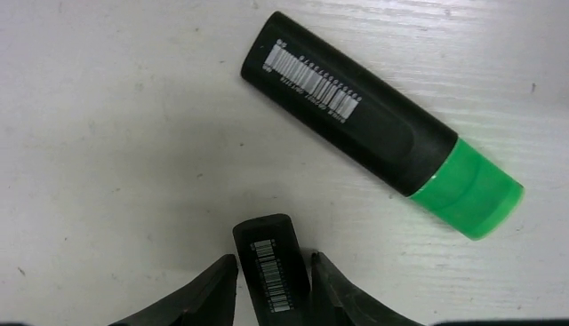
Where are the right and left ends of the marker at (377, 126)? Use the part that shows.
(505, 217) and (254, 41)
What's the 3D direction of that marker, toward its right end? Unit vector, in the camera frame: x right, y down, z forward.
x=0.83, y=0.55, z=0.01
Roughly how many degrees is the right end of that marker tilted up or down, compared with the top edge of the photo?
35° down
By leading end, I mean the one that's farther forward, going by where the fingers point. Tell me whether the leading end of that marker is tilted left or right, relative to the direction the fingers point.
left
